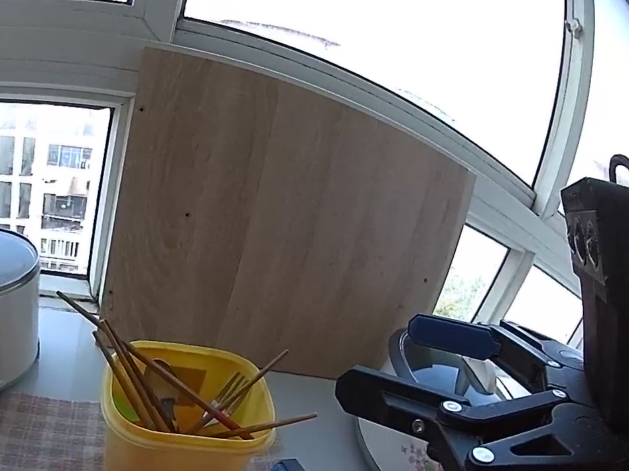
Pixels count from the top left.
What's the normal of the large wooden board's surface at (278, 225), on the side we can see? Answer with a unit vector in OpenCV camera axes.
x=0.42, y=0.25, z=-0.88
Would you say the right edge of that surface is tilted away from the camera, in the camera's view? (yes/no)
Yes.
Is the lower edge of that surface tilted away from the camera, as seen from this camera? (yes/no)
Yes.
